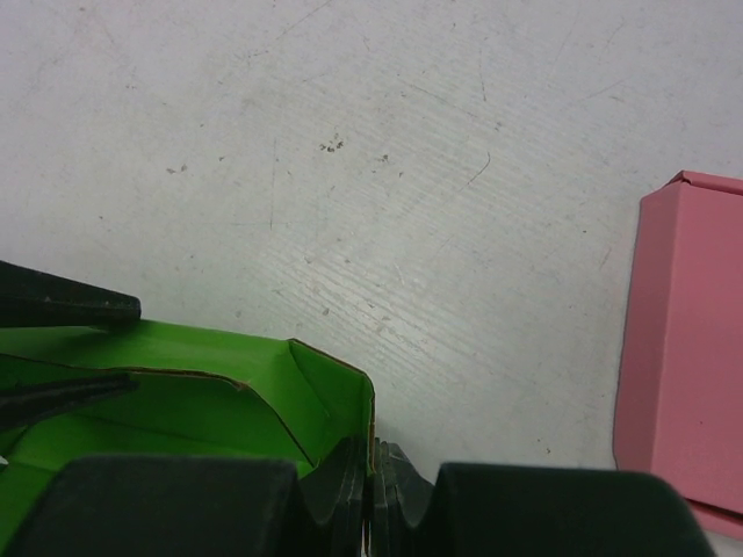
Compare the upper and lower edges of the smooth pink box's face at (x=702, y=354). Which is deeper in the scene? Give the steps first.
Normal (right, down, forward): x=-0.07, y=-0.28, z=-0.96
Result: the upper edge
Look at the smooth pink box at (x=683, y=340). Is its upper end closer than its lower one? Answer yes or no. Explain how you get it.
Ends: upper (x=693, y=171); lower (x=671, y=519)
Axis, lower to upper (right, down, forward): x=0.24, y=-0.94, z=0.25
Result: no
